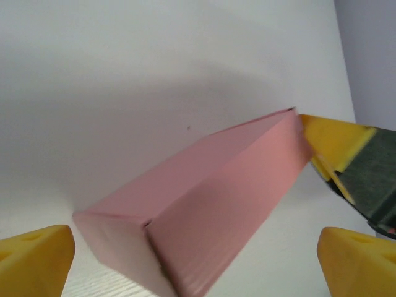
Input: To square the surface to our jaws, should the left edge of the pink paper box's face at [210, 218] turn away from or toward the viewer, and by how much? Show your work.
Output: Normal (right, down, forward): (0.64, -0.16, -0.75)
Line between the fingertips: (1.00, 0.00, -0.01)
Result: Turn it 40 degrees away from the viewer
